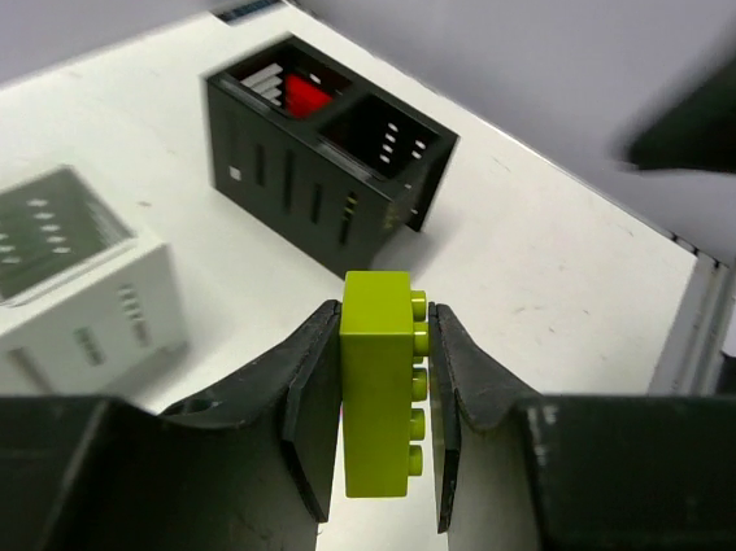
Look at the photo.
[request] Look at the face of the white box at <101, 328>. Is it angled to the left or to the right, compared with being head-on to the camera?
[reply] right
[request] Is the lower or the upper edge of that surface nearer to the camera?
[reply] upper
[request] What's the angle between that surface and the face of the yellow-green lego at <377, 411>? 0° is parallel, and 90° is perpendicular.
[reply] 56 degrees
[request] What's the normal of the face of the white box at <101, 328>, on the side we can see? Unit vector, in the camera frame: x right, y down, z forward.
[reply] (0.73, 0.62, -0.30)
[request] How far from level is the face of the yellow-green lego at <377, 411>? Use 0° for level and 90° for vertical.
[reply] 67 degrees
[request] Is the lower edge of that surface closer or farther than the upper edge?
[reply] farther
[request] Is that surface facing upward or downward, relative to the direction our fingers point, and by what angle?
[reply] 21 degrees up
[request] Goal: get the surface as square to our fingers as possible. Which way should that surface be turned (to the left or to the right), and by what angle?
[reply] turn it 3 degrees left
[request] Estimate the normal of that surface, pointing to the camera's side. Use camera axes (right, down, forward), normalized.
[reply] (-0.03, 0.52, -0.85)
